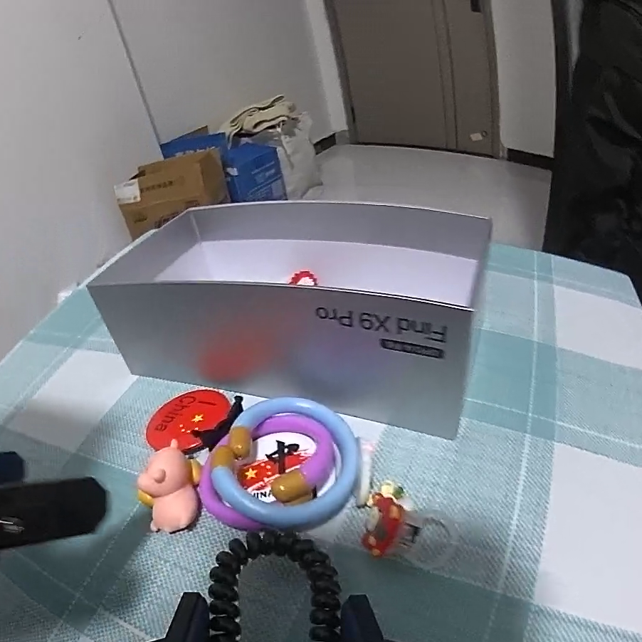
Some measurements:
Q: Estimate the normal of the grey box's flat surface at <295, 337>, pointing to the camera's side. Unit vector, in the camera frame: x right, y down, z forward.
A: (-0.37, 0.54, -0.75)
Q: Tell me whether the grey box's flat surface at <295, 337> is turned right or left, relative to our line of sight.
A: Left
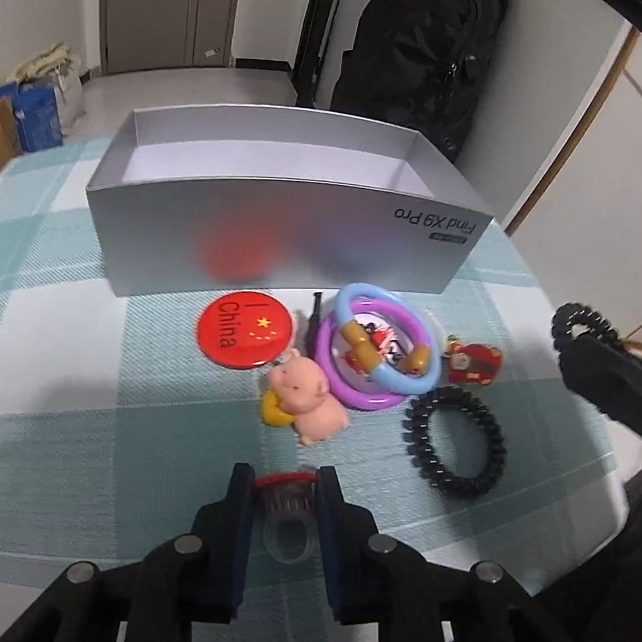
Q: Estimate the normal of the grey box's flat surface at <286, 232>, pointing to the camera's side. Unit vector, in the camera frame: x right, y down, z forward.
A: (0.19, 0.79, -0.58)
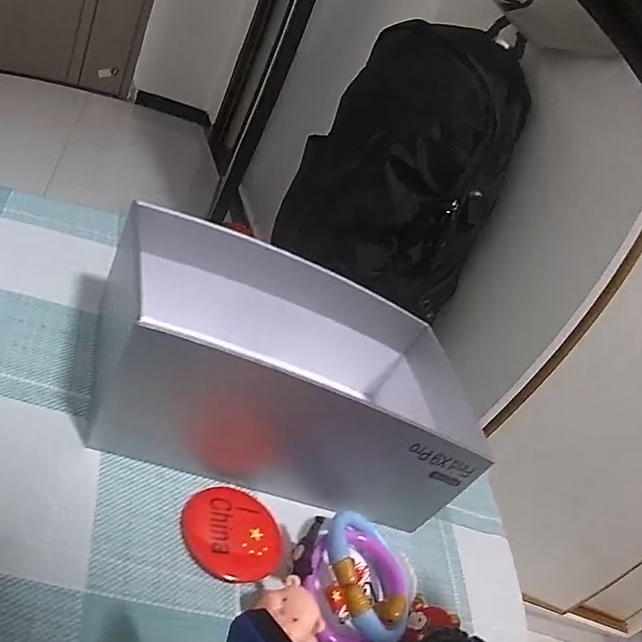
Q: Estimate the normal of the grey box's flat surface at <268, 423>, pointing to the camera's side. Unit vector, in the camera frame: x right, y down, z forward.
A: (0.24, 0.59, -0.77)
